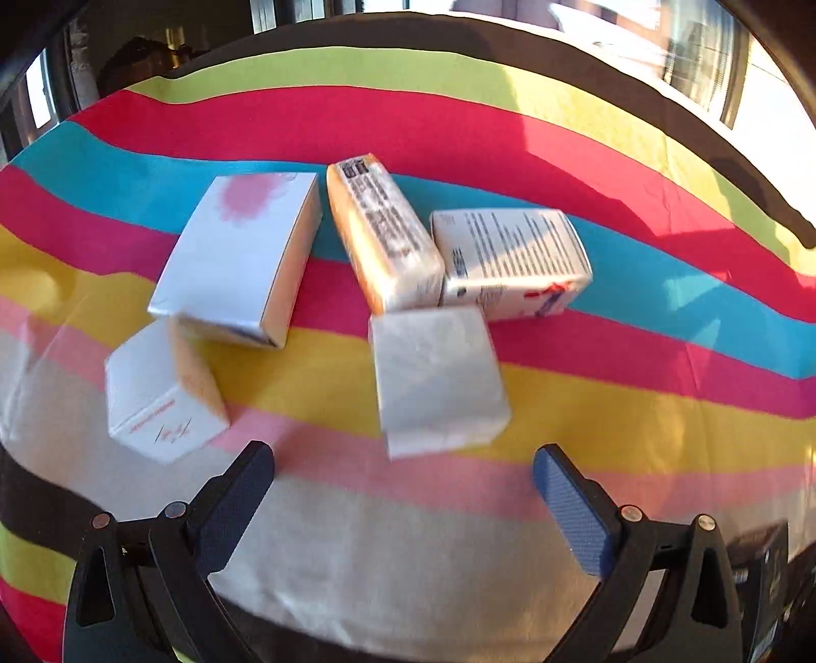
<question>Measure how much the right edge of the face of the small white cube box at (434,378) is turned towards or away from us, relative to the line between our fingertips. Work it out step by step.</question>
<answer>Normal (right, down, forward): x=-0.01, y=-0.54, z=-0.84
Line between the fingertips: x=1.00, y=0.01, z=0.03
Result: 2° towards</answer>
